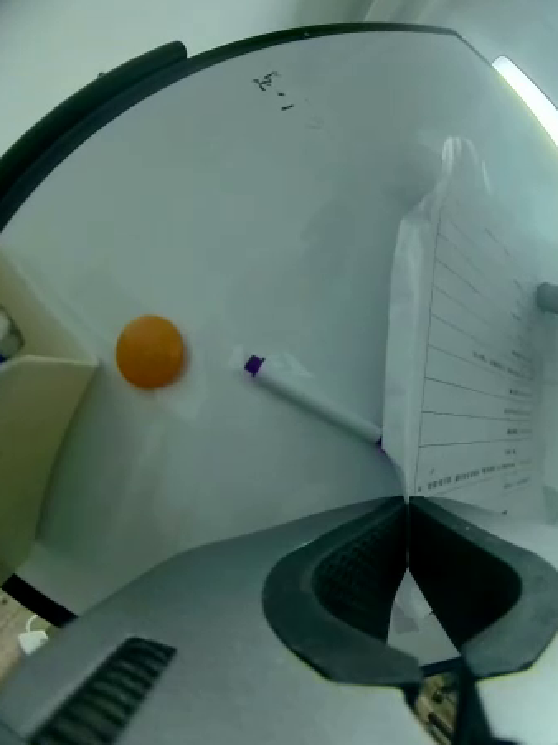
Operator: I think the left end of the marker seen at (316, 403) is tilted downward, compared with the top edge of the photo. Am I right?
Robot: no
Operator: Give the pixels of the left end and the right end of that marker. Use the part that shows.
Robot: (245, 363) and (384, 439)
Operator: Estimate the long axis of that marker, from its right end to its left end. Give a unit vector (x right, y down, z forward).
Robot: x=-0.86, y=-0.51, z=-0.02
